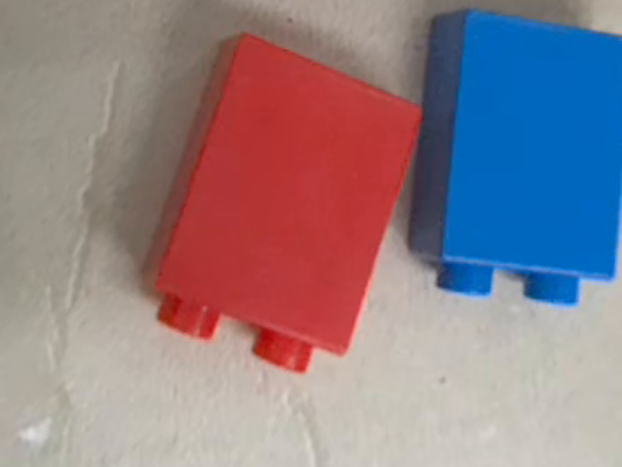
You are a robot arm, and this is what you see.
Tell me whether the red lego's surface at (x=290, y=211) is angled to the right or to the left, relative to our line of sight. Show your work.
Normal (right, down, forward): [0.23, 0.07, -0.97]
Result: To the right.
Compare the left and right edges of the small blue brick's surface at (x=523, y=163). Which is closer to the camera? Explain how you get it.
Normal (right, down, forward): [0.23, 0.08, -0.97]
Result: The left edge.
